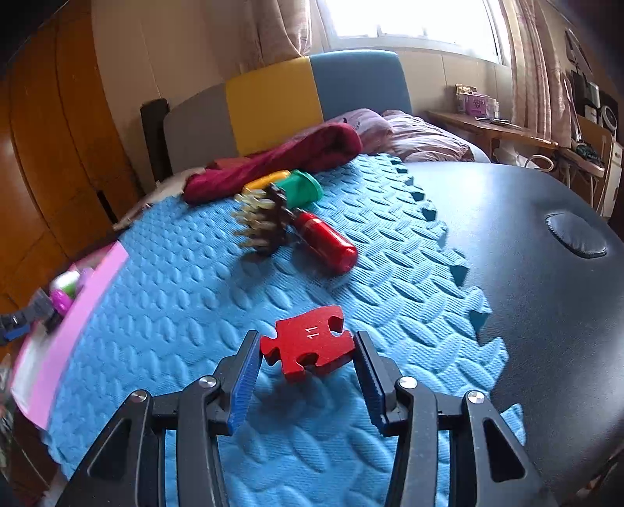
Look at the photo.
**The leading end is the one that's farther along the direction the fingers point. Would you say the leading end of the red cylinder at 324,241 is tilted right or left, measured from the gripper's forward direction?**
left

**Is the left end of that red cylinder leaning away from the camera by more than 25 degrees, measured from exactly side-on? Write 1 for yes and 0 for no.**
1

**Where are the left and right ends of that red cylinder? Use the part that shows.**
296,215 and 352,267

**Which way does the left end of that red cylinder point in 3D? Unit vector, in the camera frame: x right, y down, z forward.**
x=-0.54, y=-0.57, z=0.62

